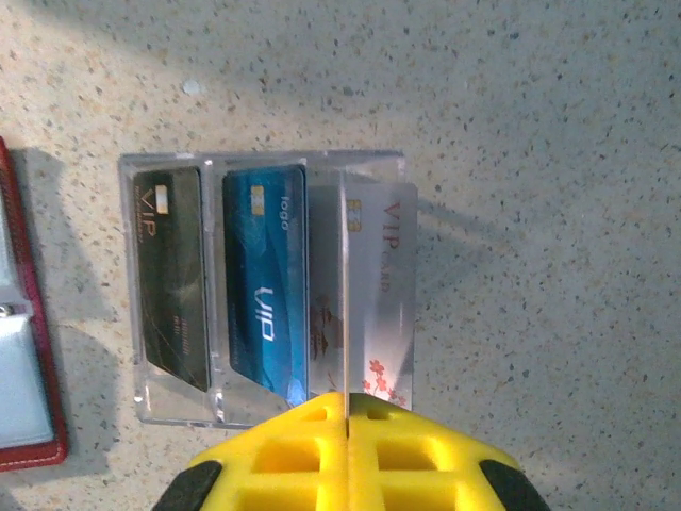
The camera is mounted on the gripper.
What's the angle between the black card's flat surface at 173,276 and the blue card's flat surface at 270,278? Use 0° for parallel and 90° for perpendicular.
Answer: 5°.
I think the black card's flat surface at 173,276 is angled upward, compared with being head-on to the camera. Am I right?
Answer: No.
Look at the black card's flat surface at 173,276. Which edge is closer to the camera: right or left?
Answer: Right.
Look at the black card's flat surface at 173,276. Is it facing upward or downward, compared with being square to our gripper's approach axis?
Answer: Up.
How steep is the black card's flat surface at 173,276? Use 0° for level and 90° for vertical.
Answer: 38°.
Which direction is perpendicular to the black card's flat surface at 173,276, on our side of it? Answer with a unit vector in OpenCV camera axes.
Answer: x=-0.55, y=0.13, z=-0.82
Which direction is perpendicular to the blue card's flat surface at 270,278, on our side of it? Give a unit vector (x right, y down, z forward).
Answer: x=-0.62, y=0.09, z=-0.78
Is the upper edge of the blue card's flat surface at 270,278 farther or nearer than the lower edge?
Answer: Nearer.
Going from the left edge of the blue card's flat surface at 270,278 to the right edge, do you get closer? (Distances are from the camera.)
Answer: Yes.
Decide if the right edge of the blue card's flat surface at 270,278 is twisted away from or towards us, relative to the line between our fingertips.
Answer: Towards.
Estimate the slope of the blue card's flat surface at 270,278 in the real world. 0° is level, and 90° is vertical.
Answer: 43°.
